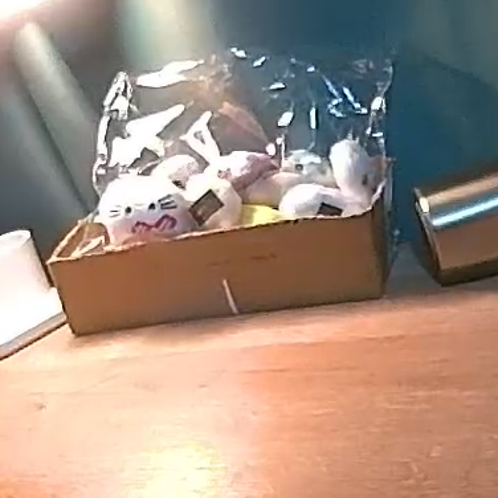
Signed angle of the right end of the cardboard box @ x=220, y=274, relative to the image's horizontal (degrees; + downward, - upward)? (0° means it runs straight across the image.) -7
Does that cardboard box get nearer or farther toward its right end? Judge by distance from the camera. Nearer.
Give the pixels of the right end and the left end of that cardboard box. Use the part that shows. x=392, y=256 and x=50, y=298
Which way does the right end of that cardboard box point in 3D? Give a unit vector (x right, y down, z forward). (0.94, -0.10, -0.33)
